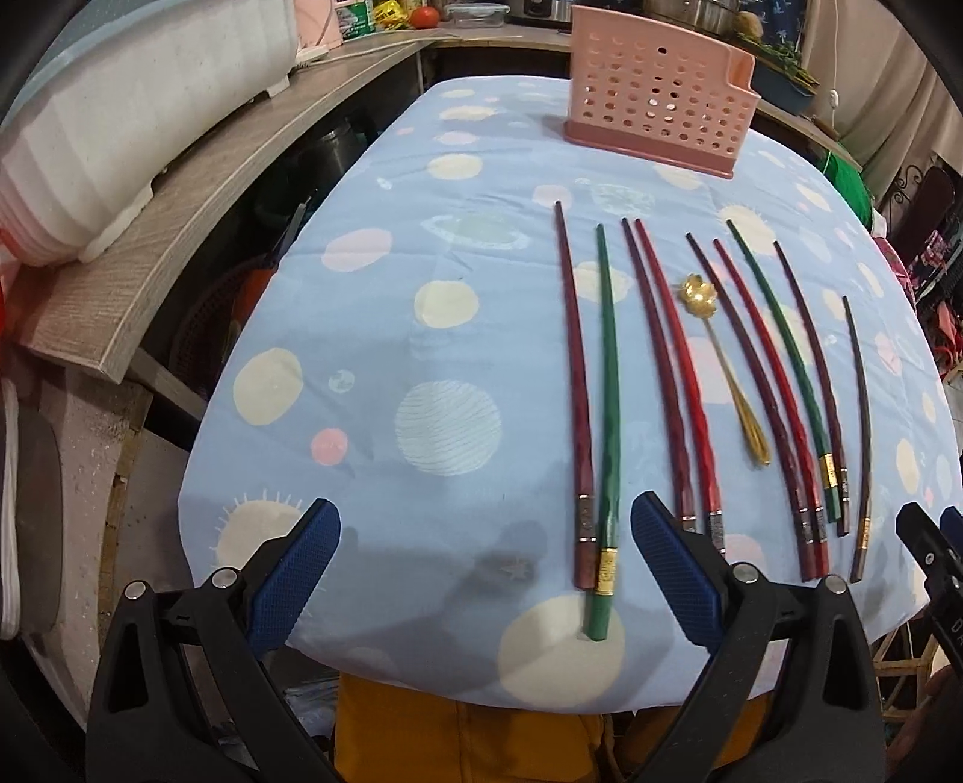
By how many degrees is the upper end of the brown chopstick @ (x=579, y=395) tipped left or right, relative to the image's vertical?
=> left by 4 deg
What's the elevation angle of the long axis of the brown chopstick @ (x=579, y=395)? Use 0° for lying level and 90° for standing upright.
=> 0 deg
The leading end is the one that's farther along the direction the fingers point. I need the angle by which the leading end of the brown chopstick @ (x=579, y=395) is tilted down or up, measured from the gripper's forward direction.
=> up by 48 deg
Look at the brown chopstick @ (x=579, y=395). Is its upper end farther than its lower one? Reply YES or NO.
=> YES
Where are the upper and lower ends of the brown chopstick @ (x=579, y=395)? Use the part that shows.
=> (x=556, y=202) and (x=584, y=589)
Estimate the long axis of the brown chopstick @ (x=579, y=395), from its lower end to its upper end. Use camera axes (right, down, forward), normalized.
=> (0.05, -0.89, 0.45)
